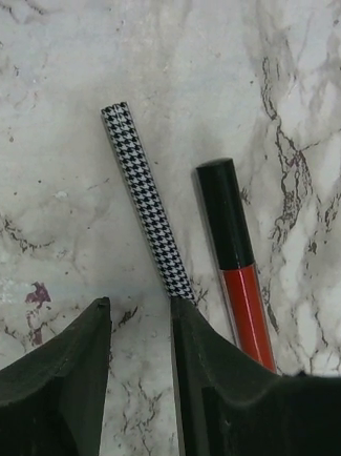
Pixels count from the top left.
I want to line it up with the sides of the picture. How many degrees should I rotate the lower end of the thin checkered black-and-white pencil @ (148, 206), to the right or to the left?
Turn it 20 deg left.

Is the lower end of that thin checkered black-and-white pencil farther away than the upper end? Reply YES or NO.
YES

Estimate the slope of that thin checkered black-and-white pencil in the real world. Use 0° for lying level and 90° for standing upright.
1 deg.

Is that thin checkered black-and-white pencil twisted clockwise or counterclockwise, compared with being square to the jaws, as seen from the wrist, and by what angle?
21 deg CCW.

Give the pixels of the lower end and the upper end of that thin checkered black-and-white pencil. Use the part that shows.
(182, 302) and (112, 105)

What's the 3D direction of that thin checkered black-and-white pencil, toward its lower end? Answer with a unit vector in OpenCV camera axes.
x=0.32, y=0.92, z=0.22

